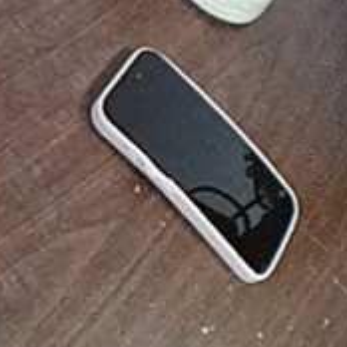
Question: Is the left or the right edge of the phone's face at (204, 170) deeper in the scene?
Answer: Right.

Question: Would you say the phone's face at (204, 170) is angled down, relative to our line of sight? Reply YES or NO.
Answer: NO

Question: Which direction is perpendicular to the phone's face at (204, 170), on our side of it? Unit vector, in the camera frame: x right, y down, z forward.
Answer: (0.55, -0.36, -0.75)

